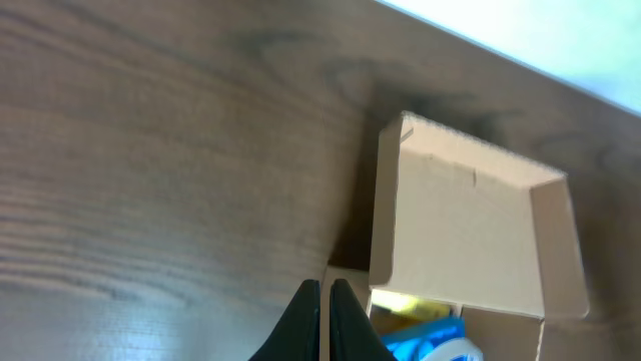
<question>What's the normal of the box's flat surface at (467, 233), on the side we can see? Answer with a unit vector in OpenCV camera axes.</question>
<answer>(0.35, -0.29, -0.89)</answer>
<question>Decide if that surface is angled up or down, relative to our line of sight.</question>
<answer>Up</answer>
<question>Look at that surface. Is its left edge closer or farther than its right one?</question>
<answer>Closer</answer>
